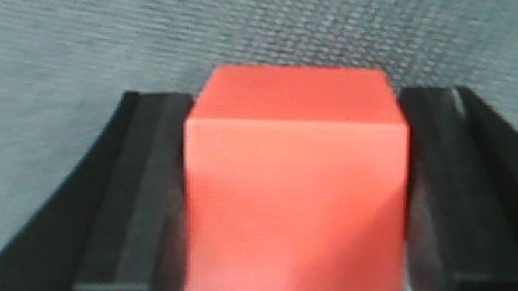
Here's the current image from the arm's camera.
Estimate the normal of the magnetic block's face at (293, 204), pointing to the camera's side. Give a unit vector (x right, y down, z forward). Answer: [-0.01, 0.38, -0.93]
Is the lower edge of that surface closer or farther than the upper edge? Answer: farther
